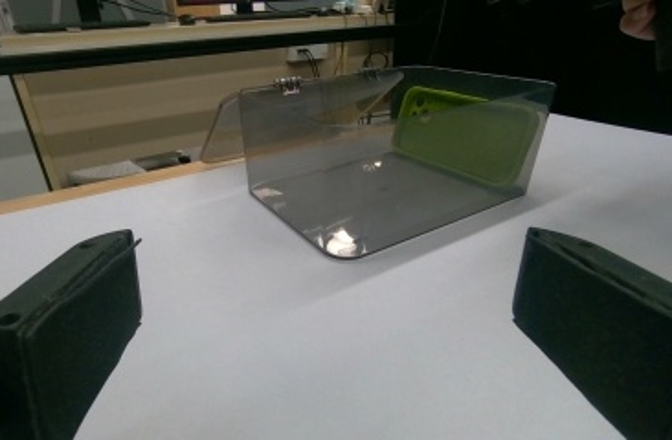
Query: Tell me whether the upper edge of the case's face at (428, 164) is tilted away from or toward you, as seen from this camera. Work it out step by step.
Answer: Normal (right, down, forward): [0.58, 0.40, -0.71]
Result: toward
